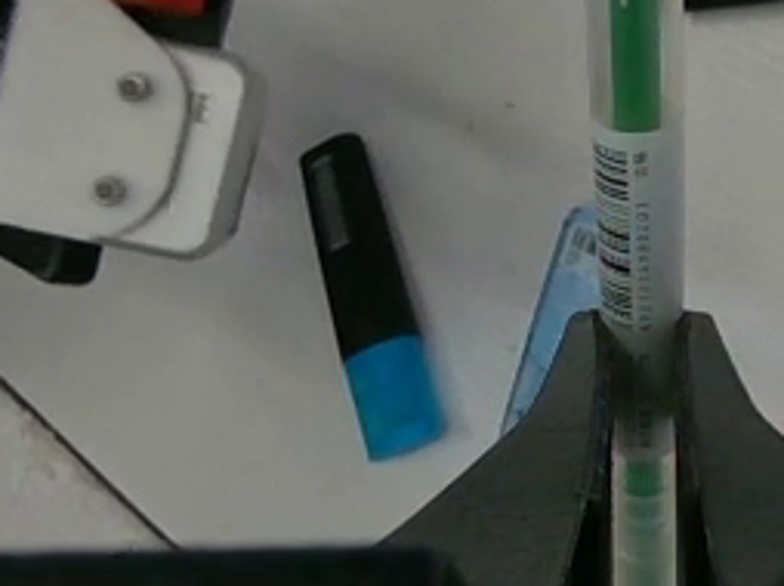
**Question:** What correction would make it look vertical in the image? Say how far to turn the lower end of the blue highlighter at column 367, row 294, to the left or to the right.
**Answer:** turn it 14° left

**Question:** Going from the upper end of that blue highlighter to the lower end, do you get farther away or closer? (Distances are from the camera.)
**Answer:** closer

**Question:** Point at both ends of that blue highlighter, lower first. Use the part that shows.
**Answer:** column 407, row 452 and column 328, row 138

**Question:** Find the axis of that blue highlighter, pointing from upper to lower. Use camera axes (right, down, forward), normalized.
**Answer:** x=0.24, y=0.92, z=-0.31

